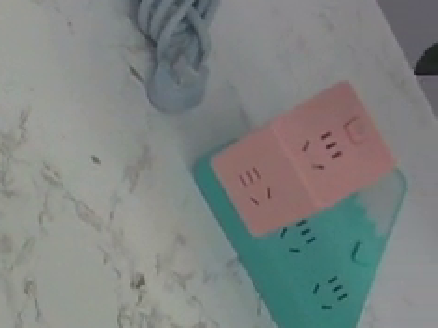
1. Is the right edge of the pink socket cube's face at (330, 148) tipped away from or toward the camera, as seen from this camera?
Away from the camera
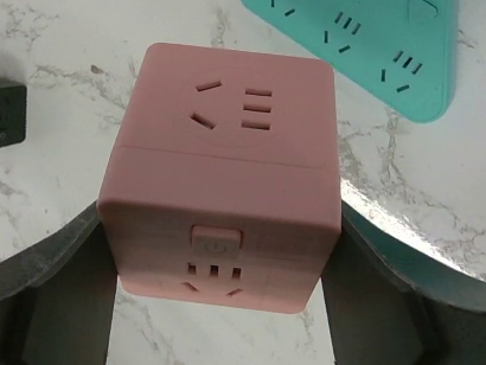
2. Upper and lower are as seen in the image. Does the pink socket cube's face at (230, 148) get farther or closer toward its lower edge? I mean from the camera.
Closer
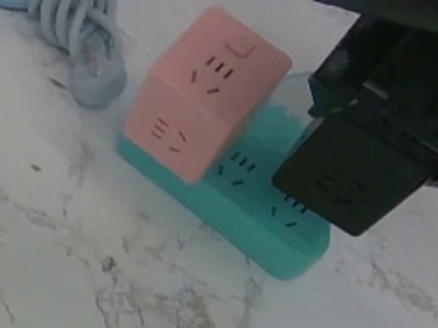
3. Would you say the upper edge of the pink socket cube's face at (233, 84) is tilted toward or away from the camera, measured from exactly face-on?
Away from the camera
